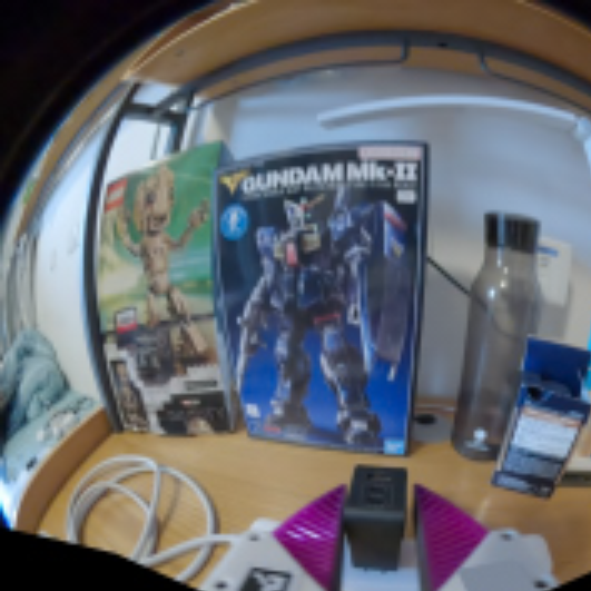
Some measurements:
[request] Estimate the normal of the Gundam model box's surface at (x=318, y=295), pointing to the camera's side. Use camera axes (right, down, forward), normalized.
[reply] (-0.37, 0.21, -0.91)
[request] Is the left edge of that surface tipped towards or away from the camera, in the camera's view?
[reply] Away.
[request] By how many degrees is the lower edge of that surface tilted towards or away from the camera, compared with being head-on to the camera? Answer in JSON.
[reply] {"direction": "away", "degrees": 12}
